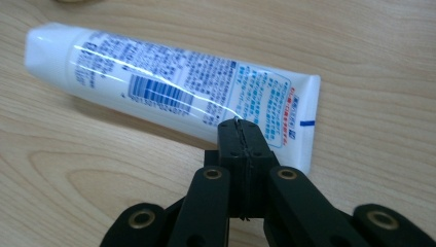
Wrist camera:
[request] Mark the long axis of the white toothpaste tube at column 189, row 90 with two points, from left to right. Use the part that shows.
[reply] column 24, row 60 and column 324, row 116
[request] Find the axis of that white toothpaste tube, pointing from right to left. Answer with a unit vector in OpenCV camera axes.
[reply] x=-0.98, y=-0.18, z=-0.03
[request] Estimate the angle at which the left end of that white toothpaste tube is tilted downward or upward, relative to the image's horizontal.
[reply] upward by 10 degrees
